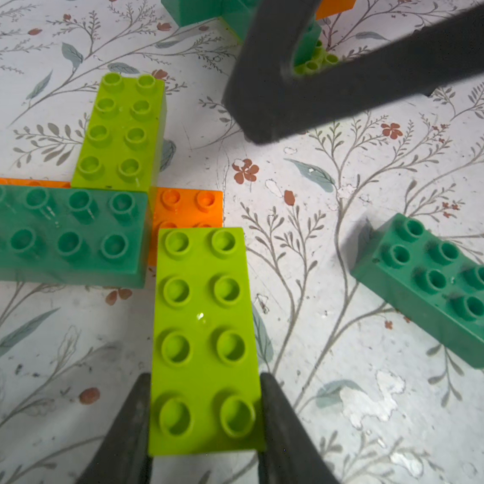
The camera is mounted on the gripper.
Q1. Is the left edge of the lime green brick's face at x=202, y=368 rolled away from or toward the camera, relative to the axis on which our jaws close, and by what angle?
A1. 2 degrees toward the camera

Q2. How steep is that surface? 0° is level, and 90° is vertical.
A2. 2 degrees

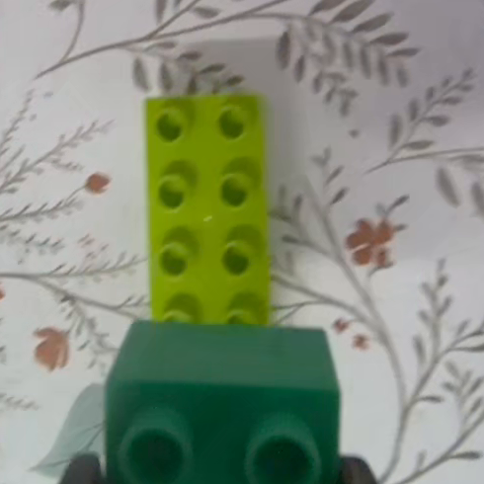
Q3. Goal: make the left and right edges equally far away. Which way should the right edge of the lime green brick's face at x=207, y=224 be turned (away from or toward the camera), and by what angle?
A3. Turn it 6 degrees away from the camera

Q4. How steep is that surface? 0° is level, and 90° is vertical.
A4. 3 degrees

